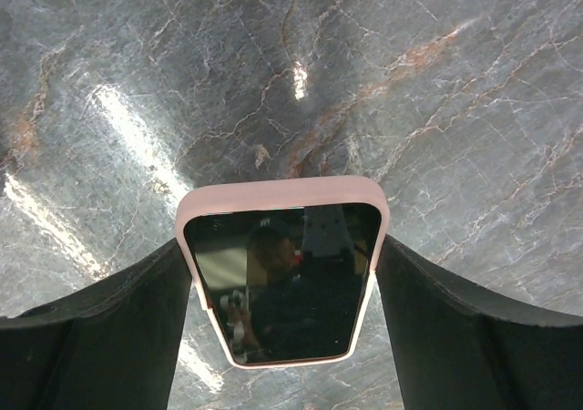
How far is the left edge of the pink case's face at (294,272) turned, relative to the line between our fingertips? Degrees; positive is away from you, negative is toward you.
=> -3
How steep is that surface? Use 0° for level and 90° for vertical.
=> 12 degrees.
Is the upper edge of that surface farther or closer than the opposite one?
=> Closer.
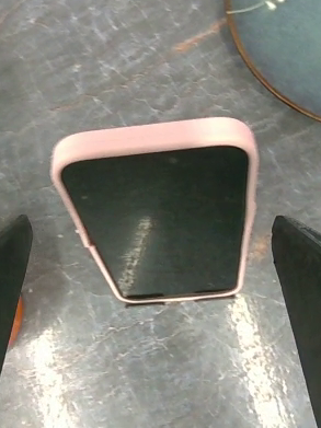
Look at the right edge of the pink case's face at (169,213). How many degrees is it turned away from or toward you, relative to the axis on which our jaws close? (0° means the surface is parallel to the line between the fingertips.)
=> Away from me by 2 degrees.
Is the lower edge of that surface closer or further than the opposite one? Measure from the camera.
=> Further.
